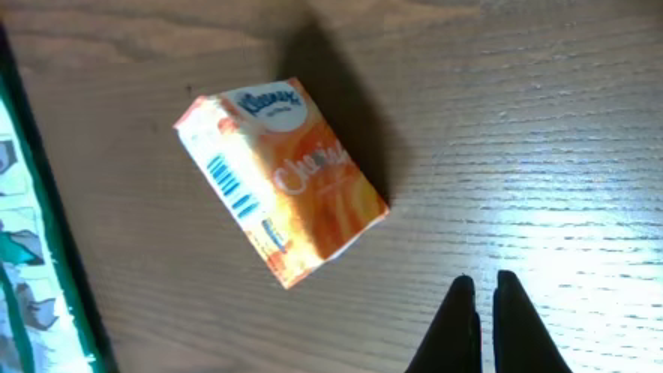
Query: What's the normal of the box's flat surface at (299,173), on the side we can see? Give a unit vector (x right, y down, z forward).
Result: (0.60, -0.41, -0.68)
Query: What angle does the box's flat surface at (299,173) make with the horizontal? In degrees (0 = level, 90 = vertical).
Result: 90 deg
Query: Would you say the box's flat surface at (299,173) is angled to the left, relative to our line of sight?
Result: No
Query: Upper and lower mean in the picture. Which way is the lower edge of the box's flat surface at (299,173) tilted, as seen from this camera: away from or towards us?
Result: Towards
